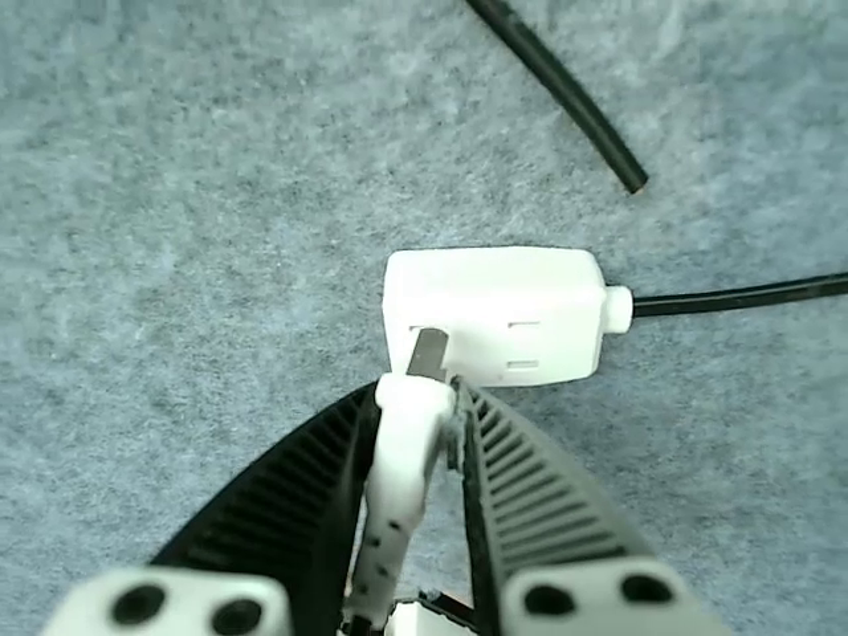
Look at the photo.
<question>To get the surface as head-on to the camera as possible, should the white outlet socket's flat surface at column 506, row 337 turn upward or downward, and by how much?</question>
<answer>turn it 40° upward</answer>
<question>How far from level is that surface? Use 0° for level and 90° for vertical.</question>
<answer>2°</answer>
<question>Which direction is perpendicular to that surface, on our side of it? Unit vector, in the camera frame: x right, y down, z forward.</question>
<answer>[-0.05, 0.62, -0.79]</answer>
